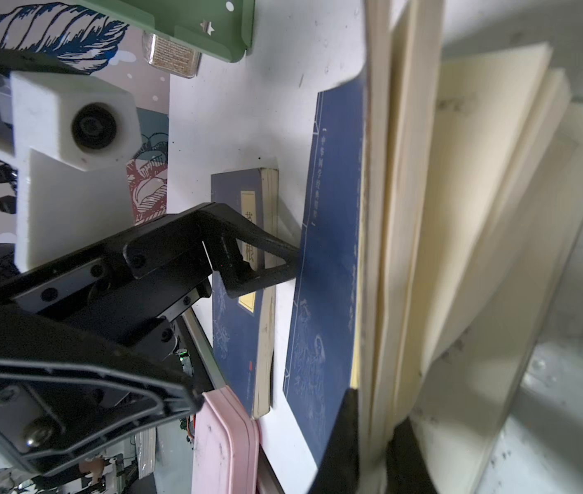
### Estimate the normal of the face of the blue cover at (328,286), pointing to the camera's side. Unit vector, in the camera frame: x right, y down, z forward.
(-0.91, 0.00, -0.40)

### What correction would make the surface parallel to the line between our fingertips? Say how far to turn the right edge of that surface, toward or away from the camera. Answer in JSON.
{"turn": "away", "degrees": 51}

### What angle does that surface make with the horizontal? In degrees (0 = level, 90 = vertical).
6 deg

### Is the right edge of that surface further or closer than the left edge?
closer

